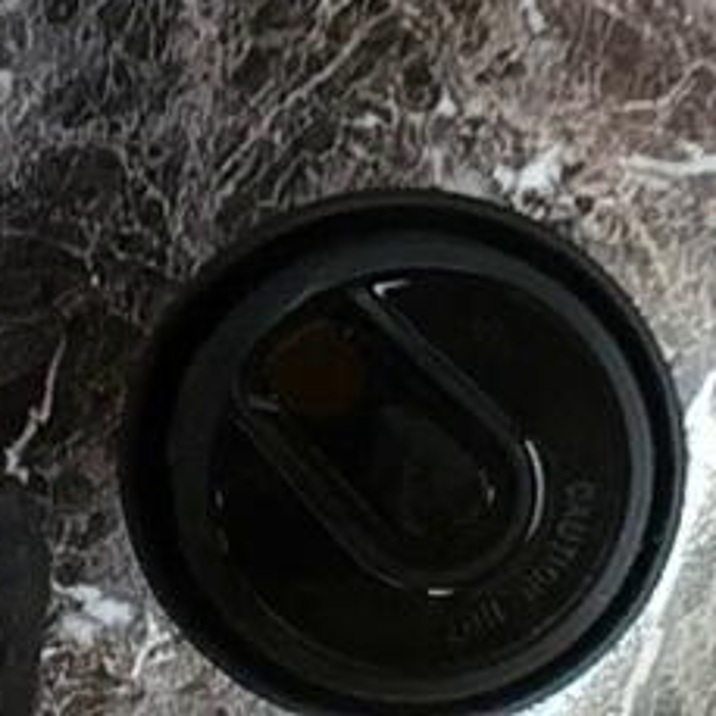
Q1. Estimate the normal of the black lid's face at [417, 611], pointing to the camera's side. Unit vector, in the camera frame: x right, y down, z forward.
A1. x=0.03, y=0.00, z=-1.00

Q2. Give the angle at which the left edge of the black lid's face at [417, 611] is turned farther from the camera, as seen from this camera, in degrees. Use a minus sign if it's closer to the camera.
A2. -5

